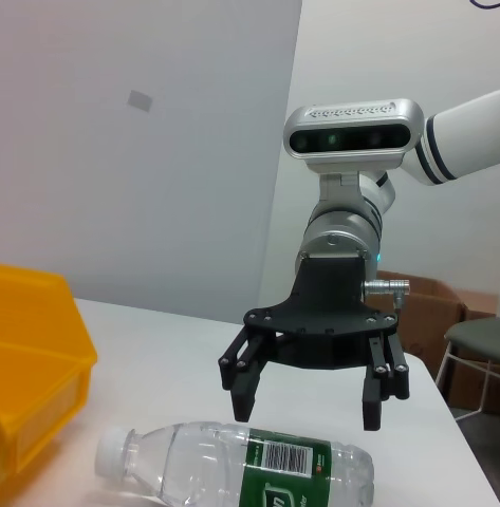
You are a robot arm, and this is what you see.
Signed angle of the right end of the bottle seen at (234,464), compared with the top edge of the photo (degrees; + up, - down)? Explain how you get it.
Ends: right (373,477); left (96,453)
Result: -5
